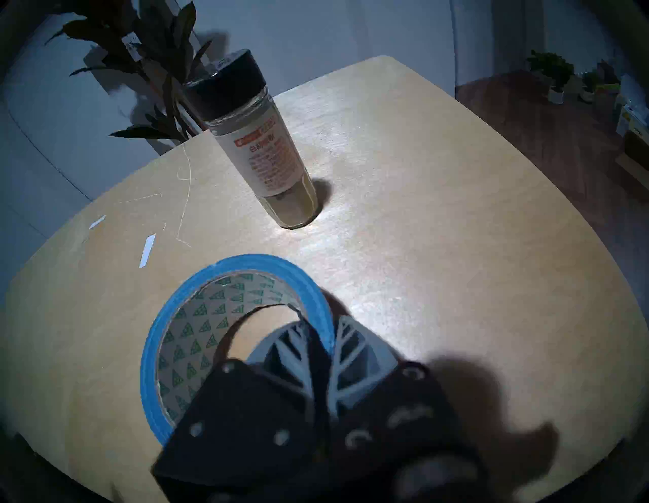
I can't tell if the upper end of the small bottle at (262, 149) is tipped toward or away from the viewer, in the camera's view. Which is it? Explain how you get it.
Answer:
Ends: upper (213, 62); lower (304, 224)
Axis, lower to upper (right, down, forward): x=-0.28, y=-0.53, z=-0.80
Result: toward
